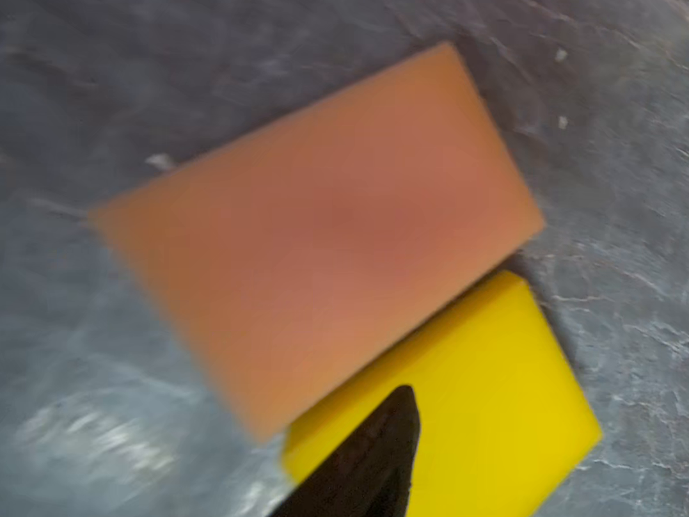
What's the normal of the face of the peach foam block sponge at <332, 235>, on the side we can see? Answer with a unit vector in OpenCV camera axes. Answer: (0.01, 0.14, -0.99)
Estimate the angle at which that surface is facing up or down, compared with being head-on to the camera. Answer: 5 degrees down.
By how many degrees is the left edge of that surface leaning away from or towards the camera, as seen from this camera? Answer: 1 degree away.
